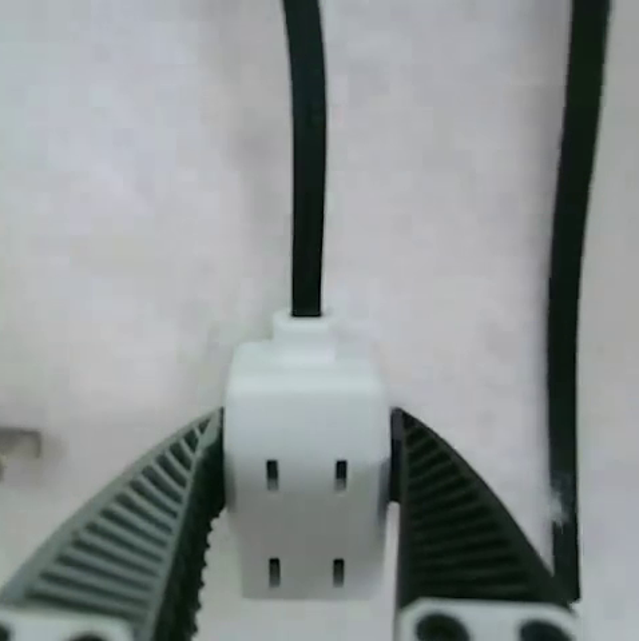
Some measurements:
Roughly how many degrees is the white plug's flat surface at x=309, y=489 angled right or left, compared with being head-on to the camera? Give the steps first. Normal (right, down, forward): x=-0.02, y=0.25, z=-0.97
Result: left by 2°
